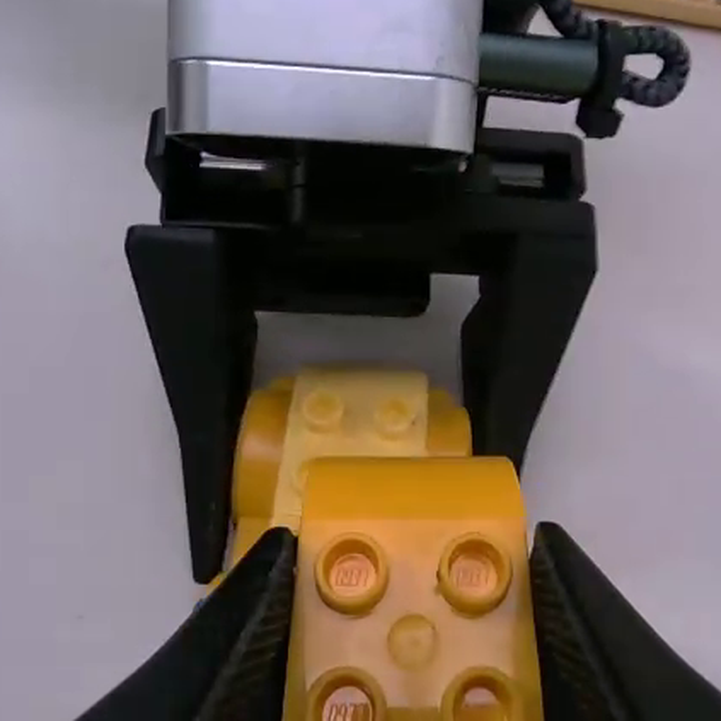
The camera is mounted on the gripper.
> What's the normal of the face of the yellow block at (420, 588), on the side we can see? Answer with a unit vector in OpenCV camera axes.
[-0.01, -0.54, -0.84]
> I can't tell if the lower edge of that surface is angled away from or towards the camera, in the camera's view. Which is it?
towards
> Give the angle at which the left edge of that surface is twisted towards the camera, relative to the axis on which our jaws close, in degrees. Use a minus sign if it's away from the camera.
4
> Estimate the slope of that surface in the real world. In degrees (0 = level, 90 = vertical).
5 degrees
